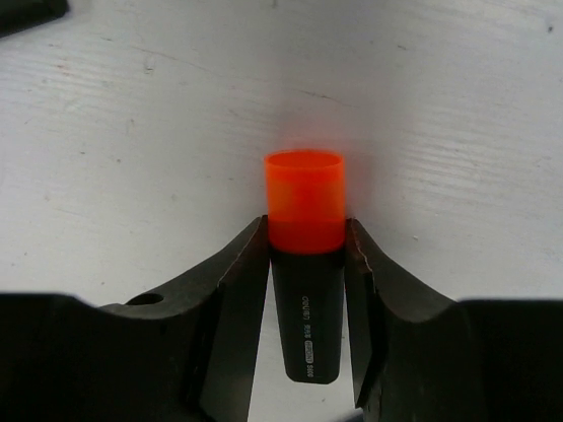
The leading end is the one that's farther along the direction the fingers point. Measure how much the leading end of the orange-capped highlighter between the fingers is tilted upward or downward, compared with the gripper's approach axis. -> 65 degrees up
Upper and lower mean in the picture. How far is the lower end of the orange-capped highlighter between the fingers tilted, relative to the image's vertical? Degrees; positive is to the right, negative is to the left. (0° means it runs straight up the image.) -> 1
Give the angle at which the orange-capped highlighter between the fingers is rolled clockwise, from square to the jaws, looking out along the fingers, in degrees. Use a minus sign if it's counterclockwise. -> 0
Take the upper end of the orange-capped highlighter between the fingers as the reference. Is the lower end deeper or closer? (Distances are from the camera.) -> deeper
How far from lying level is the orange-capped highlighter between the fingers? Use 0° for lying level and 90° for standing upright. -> 1 degree
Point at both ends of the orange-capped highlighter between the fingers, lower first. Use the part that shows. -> x=310, y=383 and x=307, y=151
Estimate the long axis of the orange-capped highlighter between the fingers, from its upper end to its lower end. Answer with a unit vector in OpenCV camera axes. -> x=0.04, y=0.87, z=0.49
